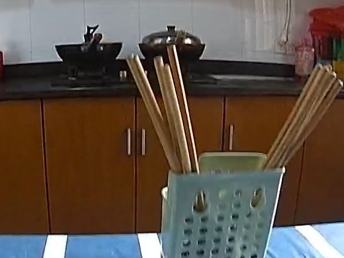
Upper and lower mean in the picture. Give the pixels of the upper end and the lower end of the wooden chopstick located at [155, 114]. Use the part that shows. [131, 56] and [178, 172]
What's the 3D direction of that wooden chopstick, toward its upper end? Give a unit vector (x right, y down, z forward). [-0.29, -0.79, -0.55]
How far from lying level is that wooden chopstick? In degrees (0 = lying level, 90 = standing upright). 59 degrees
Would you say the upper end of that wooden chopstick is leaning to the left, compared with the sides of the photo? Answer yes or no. yes
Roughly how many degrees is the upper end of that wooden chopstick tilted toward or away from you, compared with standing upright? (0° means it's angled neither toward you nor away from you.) toward me by 24 degrees
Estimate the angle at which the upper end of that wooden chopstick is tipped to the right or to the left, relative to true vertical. to the left by 21 degrees
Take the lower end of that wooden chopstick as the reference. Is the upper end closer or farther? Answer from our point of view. closer
